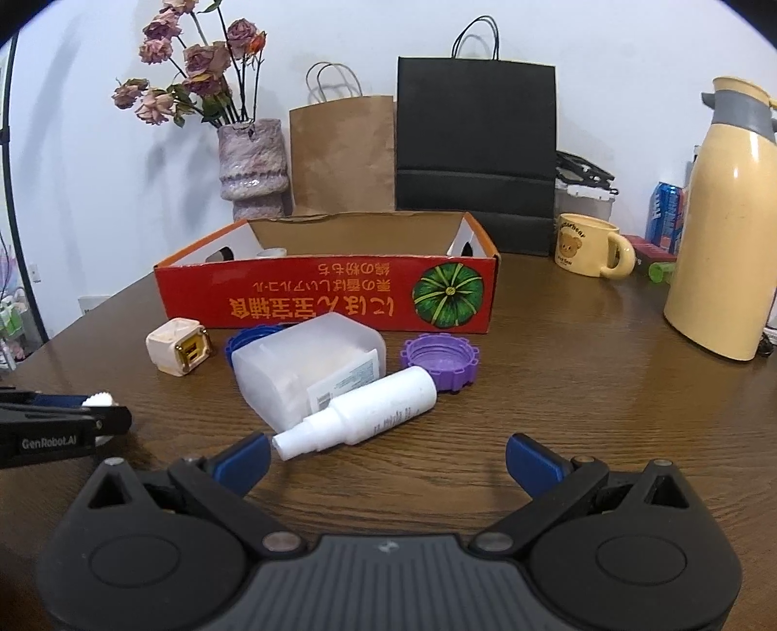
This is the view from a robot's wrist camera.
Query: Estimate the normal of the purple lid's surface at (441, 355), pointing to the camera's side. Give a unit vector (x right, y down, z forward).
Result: [-0.02, -0.86, -0.51]
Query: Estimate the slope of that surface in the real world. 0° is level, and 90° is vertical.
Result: 5 deg
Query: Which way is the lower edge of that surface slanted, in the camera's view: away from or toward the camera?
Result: toward
